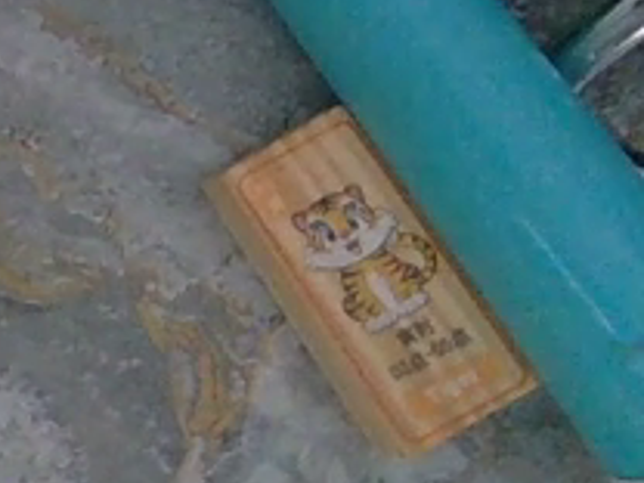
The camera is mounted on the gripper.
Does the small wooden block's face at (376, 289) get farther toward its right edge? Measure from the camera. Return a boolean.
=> True
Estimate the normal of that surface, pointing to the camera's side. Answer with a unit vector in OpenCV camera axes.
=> x=0.35, y=-0.06, z=-0.94
